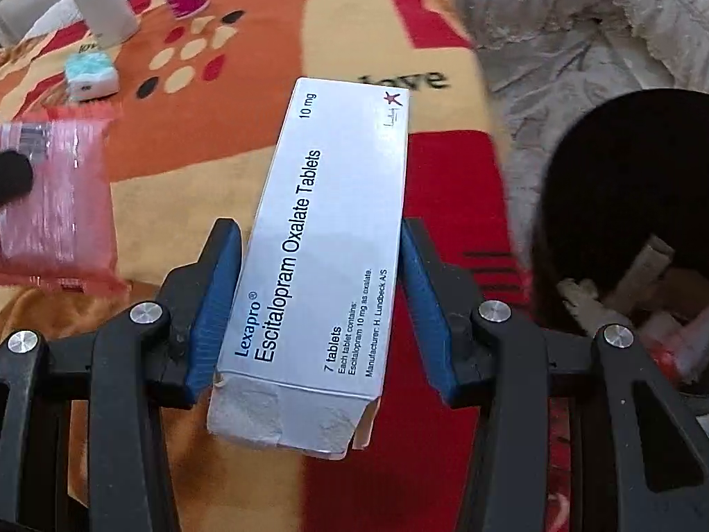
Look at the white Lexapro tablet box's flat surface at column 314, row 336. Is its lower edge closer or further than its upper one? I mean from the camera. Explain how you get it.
Normal (right, down, forward): [-0.03, -0.33, -0.94]
Result: closer
